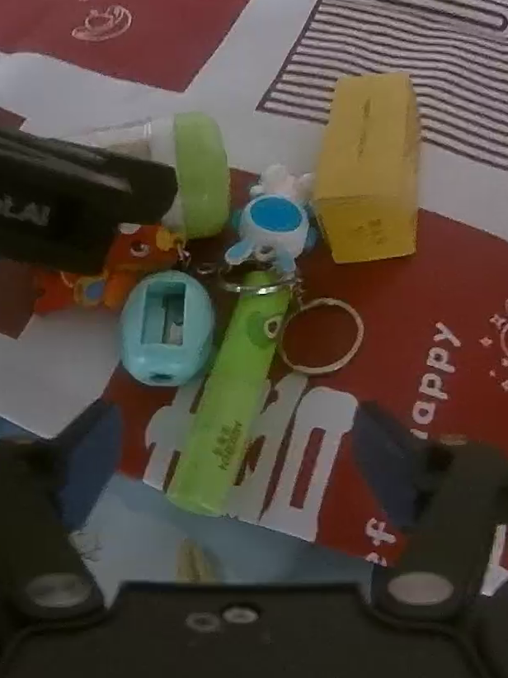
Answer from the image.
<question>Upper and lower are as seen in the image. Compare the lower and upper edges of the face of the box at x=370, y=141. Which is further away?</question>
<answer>upper</answer>
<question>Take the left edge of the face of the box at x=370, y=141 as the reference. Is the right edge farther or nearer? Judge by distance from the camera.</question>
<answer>nearer</answer>
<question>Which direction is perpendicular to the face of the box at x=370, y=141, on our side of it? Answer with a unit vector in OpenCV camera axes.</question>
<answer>x=-0.28, y=-0.51, z=-0.81</answer>
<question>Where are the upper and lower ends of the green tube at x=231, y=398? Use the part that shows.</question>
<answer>x=269, y=283 and x=193, y=511</answer>
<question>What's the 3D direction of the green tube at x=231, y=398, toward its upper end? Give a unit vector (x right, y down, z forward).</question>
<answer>x=0.28, y=-0.86, z=0.43</answer>
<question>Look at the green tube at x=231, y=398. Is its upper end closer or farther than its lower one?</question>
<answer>farther</answer>
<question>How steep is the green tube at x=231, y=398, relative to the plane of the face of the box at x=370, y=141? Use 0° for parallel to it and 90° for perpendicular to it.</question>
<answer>0 deg</answer>
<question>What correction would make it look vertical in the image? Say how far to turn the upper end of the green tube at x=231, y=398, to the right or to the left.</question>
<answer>turn it left by 18 deg</answer>
